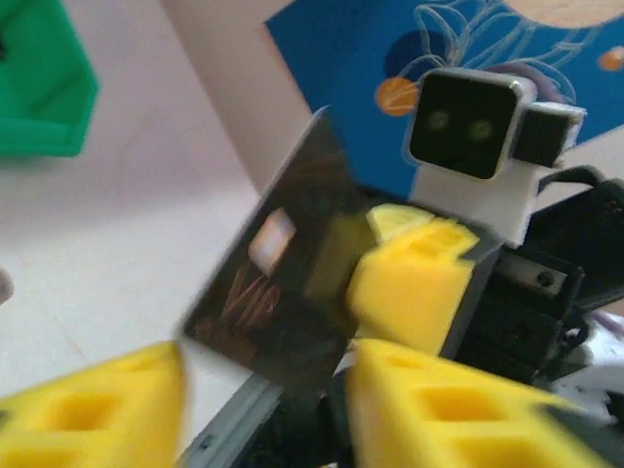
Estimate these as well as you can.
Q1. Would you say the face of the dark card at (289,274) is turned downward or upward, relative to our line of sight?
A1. Downward.

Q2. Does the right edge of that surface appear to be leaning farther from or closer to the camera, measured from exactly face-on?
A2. Farther from the camera.

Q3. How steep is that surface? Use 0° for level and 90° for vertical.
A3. 44°.

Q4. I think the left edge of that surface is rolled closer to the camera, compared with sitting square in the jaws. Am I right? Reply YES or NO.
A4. YES

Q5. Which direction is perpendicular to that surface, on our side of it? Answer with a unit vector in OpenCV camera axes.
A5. x=0.79, y=0.31, z=-0.52

